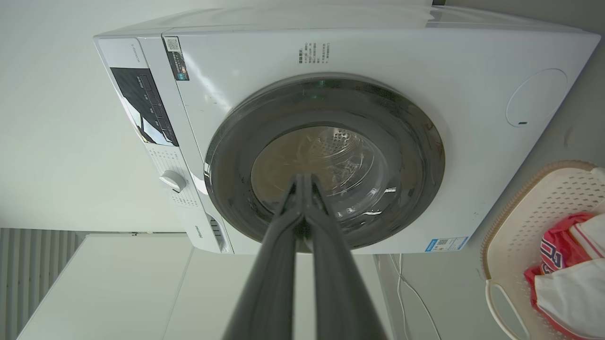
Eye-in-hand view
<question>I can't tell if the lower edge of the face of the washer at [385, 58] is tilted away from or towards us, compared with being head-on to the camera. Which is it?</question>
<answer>Away</answer>
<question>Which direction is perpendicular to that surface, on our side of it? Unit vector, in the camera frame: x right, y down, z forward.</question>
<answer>(0.01, 0.64, -0.77)</answer>
